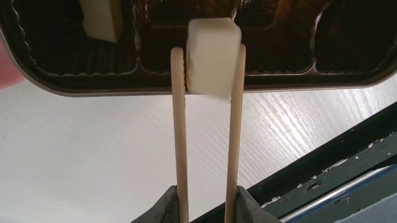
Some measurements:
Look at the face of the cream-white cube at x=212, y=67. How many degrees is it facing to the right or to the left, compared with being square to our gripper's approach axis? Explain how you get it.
Normal (right, down, forward): [-0.02, 0.56, -0.83]
Fingers: [0.03, -0.66, 0.75]
Result: 0 deg
